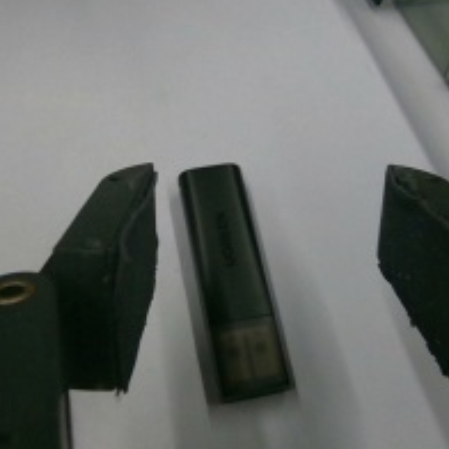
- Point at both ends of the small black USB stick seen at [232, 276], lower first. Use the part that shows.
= [258, 396] and [209, 165]
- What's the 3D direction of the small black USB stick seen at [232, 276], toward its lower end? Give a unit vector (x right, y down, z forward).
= x=0.19, y=0.85, z=-0.49
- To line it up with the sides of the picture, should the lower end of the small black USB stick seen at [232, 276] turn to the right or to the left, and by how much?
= turn it 12° left
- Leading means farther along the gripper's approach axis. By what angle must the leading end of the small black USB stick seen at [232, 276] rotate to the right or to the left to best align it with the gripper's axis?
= turn it 14° right
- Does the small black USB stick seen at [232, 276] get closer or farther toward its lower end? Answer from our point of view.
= closer
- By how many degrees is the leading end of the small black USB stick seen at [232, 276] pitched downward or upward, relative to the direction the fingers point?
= 37° up
